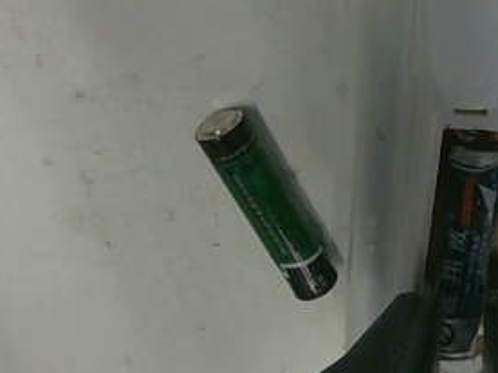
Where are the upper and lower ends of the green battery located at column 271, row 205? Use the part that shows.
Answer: column 214, row 113 and column 326, row 293
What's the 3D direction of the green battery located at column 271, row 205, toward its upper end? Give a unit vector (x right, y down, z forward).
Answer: x=-0.46, y=-0.76, z=-0.46
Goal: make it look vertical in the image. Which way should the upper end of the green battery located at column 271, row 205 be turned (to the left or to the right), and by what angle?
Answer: turn it 32 deg to the right
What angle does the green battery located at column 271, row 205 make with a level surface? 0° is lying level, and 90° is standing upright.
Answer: 1 deg
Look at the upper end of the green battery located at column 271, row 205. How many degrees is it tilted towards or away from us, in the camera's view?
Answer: 30 deg towards us
